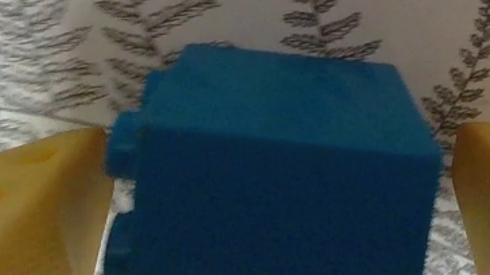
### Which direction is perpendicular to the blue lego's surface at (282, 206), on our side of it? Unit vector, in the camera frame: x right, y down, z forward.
(-0.07, 0.43, -0.90)

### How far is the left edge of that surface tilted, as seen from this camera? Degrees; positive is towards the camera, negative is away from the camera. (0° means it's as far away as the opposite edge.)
-1

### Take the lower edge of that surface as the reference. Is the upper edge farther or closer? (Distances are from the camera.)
Closer

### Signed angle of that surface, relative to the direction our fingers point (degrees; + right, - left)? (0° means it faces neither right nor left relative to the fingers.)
-1

